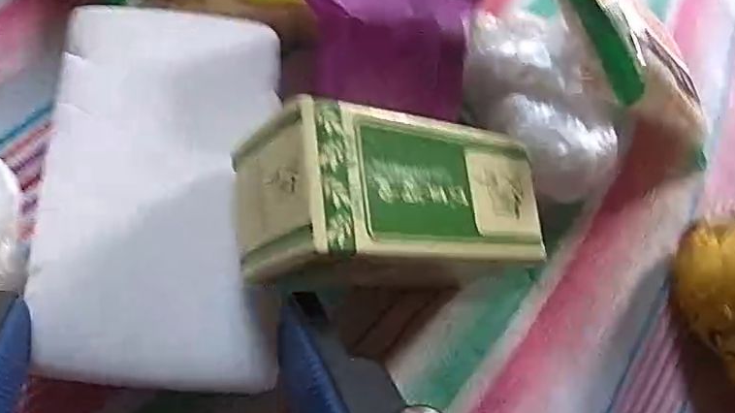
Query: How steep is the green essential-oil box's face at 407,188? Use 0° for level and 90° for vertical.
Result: 16°
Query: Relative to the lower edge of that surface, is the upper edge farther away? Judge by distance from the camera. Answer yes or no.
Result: yes
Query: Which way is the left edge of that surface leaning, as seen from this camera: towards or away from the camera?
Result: towards the camera
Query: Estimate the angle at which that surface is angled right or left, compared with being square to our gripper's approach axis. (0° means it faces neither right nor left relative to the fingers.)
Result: 20° right
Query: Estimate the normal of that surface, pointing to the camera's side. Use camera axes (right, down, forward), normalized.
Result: (0.59, -0.27, -0.76)
